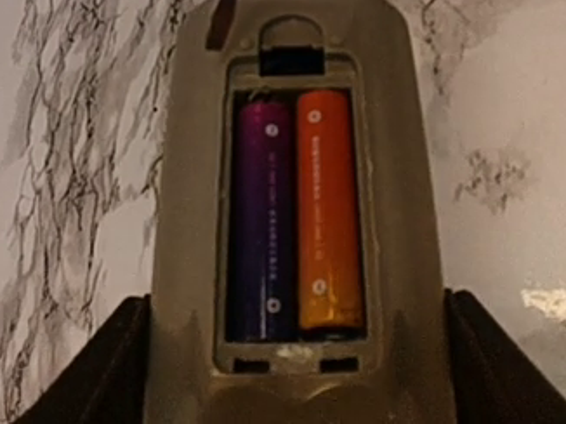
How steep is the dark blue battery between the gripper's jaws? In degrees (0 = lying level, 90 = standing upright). 3°
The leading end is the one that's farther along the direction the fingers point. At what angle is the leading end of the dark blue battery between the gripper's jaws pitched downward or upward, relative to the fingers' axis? 28° up
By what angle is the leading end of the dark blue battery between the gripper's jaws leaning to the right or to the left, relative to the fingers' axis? 0°
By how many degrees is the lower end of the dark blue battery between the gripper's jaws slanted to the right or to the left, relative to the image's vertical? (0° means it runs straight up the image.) 1° left
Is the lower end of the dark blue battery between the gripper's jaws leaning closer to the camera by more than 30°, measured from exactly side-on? no
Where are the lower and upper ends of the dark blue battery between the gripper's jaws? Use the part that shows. [261, 342] and [265, 101]
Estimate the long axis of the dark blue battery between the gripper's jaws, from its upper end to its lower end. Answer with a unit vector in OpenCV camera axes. (0.00, 0.95, -0.33)
